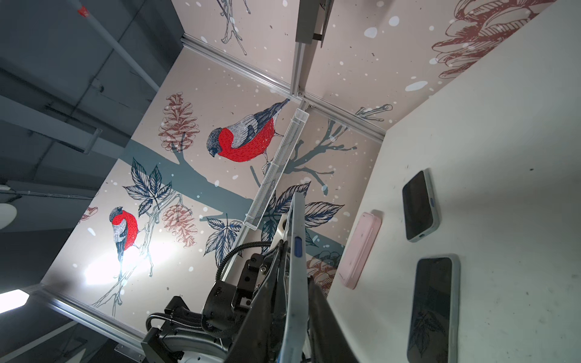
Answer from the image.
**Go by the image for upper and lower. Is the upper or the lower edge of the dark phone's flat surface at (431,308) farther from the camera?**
upper

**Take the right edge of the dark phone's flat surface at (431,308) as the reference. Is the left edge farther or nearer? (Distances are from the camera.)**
farther

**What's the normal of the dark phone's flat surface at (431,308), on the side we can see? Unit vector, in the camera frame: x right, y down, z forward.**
x=-0.91, y=-0.41, z=-0.02

